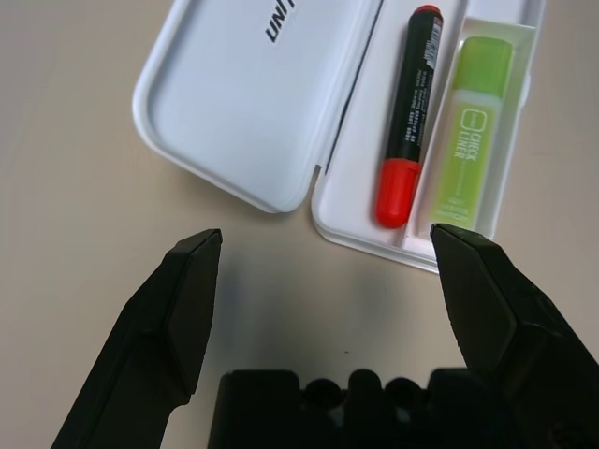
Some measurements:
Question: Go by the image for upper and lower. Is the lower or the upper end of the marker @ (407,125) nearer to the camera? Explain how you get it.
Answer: Ends: upper (428,5); lower (390,228)
Axis, lower to upper (right, down, forward): (0.22, -0.95, 0.21)
Result: the lower end

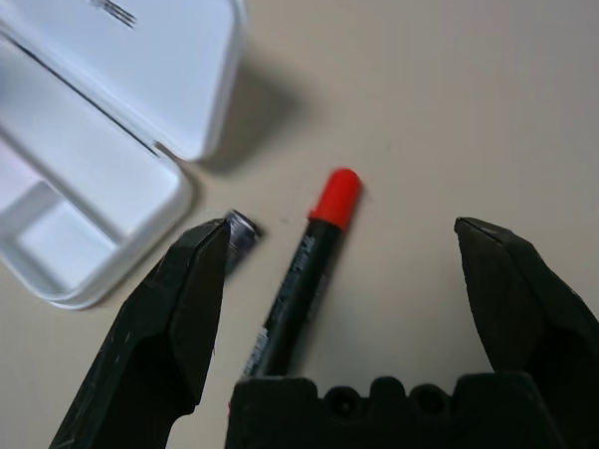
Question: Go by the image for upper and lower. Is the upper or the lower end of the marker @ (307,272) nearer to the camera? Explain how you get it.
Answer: Ends: upper (351,170); lower (259,382)
Axis, lower to upper (right, down, forward): (0.39, -0.86, 0.33)
Result: the lower end

